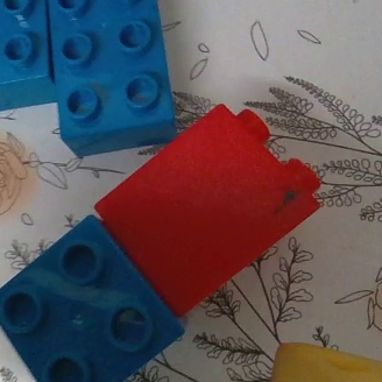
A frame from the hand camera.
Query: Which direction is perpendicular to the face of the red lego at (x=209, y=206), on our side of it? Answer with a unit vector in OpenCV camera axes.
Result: (-0.01, -0.19, -0.98)
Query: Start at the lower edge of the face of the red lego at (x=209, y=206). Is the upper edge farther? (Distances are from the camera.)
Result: Yep.
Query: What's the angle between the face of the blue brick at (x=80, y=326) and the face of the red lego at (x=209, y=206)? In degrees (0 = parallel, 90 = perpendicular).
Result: 2°.
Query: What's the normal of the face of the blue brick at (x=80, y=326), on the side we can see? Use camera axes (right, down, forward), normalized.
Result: (-0.03, -0.21, -0.98)
